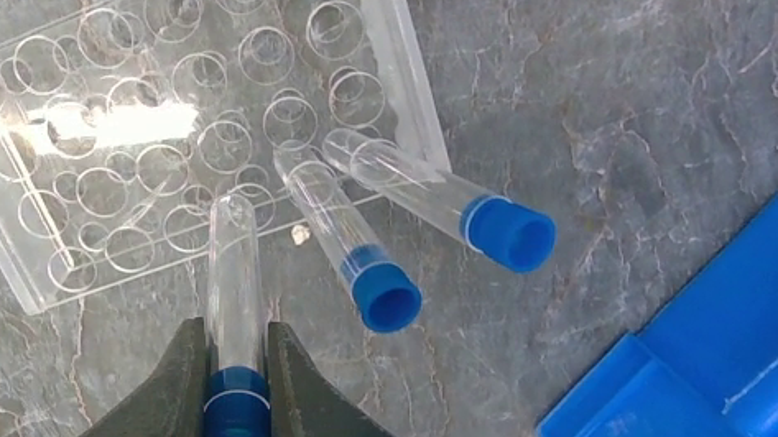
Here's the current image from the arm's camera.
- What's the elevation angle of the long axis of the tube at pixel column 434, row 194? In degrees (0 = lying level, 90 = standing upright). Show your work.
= Ends: left column 327, row 134; right column 547, row 258
Axis, right to left (right, down, forward): [-0.41, -0.30, 0.86]
Up: [0.18, 0.35, -0.92]
Result: 76°.
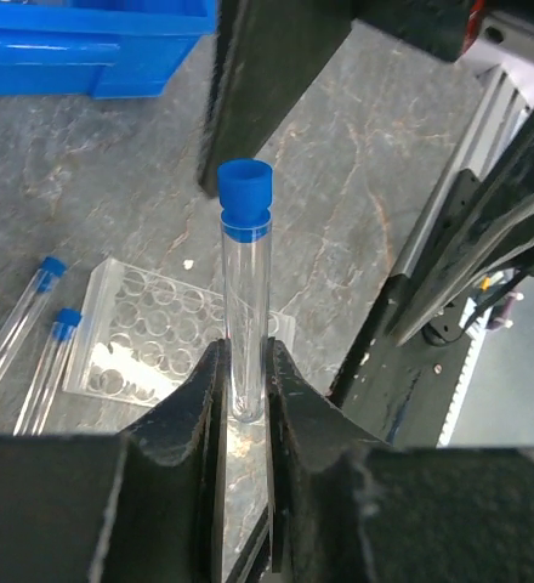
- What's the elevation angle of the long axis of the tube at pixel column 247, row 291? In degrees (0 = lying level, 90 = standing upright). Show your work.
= Ends: lower column 247, row 422; upper column 247, row 159
Axis, upper to lower (right, down, forward): [-0.02, 0.81, 0.59]
Up: [0.55, -0.18, -0.81]
Result: 40°.
